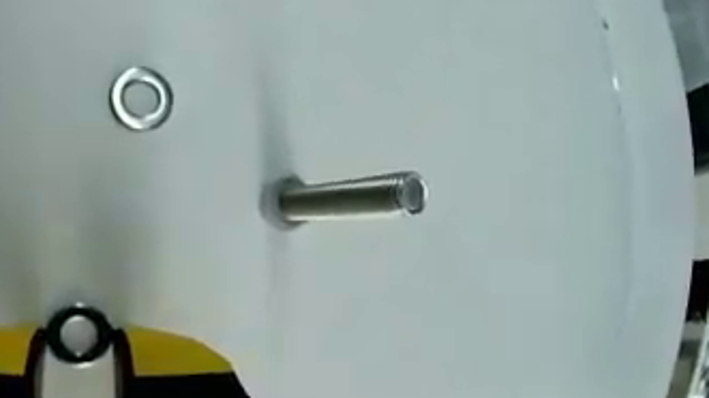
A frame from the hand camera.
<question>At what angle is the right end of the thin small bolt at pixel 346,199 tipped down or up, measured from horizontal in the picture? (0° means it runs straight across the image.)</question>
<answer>Up by 4°</answer>
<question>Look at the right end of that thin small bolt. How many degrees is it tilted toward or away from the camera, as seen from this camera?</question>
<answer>Toward by 56°</answer>
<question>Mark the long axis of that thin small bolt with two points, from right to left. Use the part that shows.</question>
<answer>427,193 and 264,204</answer>
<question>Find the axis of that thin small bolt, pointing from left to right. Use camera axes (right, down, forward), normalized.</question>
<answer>[0.61, -0.03, -0.79]</answer>
